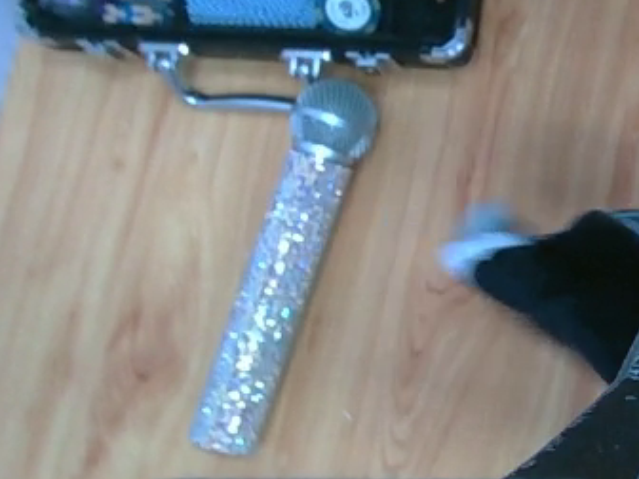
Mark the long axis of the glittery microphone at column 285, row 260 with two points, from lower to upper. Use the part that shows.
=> column 220, row 453 and column 346, row 80
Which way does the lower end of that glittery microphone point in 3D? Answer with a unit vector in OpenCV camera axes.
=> [-0.29, 0.95, 0.05]
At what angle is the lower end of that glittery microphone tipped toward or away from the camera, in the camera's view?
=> 5 degrees away from the camera
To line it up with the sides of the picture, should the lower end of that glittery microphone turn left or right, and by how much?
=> Turn it 19 degrees right
